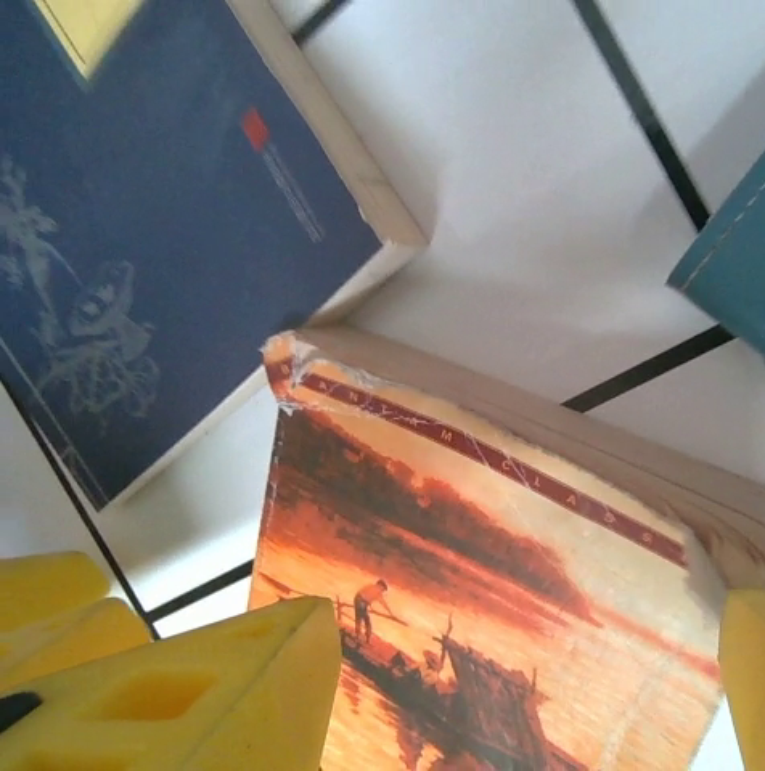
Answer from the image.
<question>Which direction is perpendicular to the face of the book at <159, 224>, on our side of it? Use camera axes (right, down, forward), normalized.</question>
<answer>[-0.54, 0.23, -0.81]</answer>
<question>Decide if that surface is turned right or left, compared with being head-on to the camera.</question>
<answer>Left.</answer>
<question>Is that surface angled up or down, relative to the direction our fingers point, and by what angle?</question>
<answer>Up by 12°.</answer>
